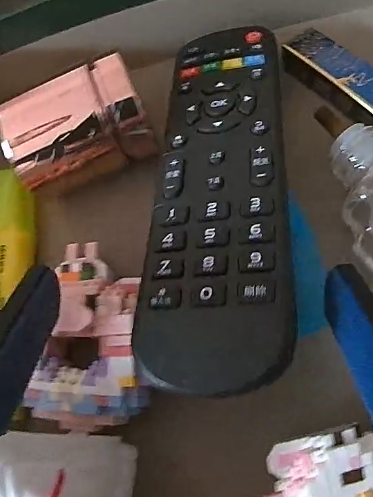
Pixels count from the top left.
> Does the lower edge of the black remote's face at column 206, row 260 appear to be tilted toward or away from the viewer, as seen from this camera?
toward
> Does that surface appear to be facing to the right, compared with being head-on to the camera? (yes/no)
no
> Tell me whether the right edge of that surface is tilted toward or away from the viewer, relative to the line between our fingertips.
toward
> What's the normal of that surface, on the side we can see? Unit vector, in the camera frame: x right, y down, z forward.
x=-0.32, y=-0.43, z=-0.84
